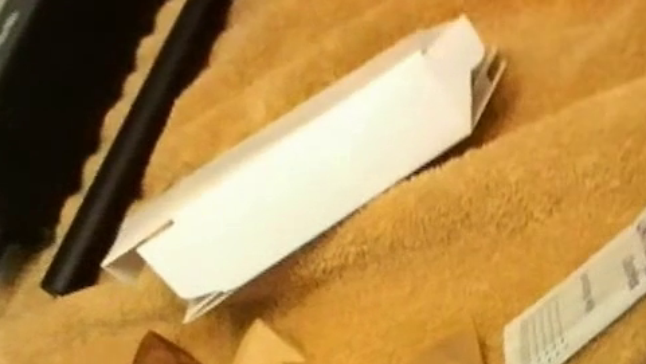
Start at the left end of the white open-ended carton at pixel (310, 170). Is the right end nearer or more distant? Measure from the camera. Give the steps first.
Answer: Ends: right (496, 48); left (124, 291)
Axis, left to right (right, down, forward): (0.82, -0.54, -0.20)
Result: nearer
